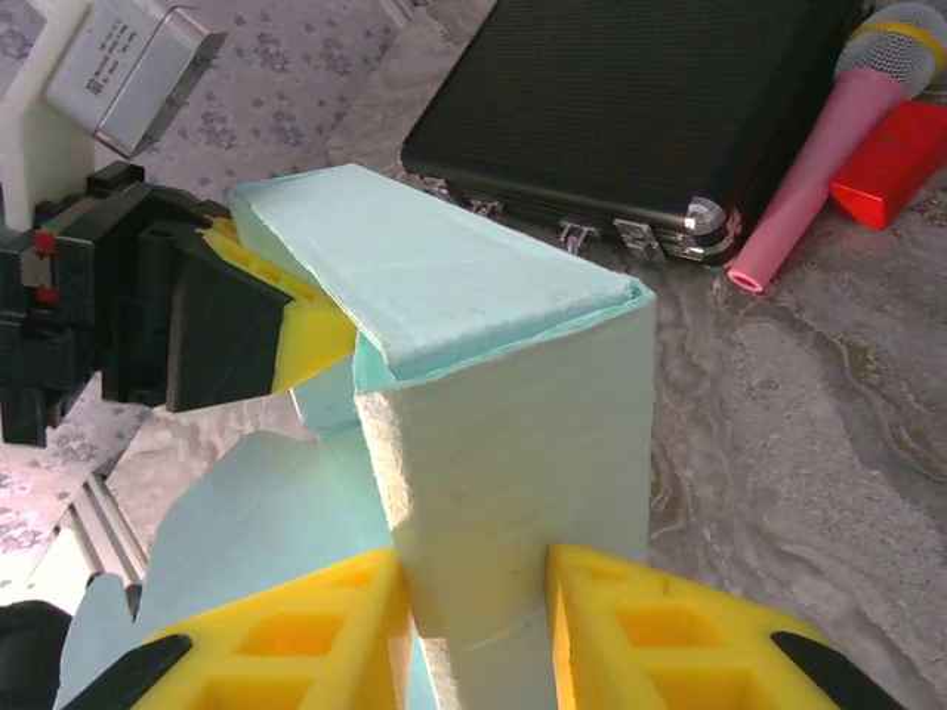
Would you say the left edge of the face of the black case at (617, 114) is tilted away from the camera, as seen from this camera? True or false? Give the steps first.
Normal (right, down, forward): (-0.54, -0.40, -0.74)
Result: true
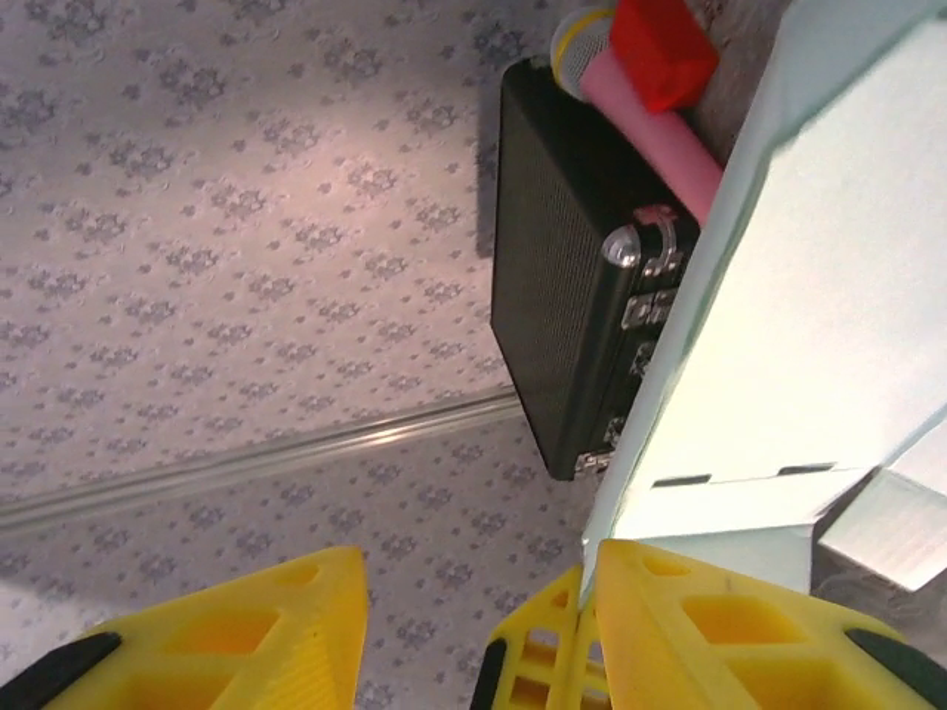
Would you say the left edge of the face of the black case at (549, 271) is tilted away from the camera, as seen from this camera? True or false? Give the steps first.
Normal (right, down, forward): (-0.96, 0.22, -0.17)
Result: true
